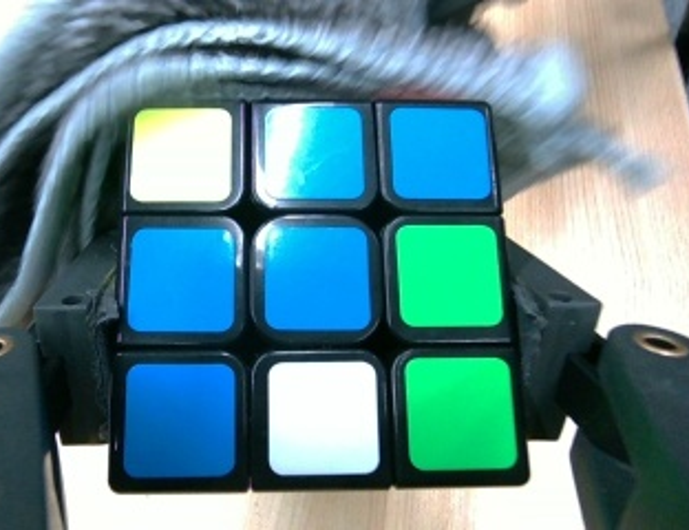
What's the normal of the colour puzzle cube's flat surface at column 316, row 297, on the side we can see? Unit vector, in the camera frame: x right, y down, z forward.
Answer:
[0.16, -0.19, -0.97]
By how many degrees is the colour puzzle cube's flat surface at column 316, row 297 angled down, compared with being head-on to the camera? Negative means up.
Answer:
-7
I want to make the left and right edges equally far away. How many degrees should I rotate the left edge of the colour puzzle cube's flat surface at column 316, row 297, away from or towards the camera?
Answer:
Turn it away from the camera by 6 degrees.
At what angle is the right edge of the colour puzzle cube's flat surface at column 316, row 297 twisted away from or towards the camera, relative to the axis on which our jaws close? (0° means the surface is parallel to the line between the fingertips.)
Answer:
0 degrees.
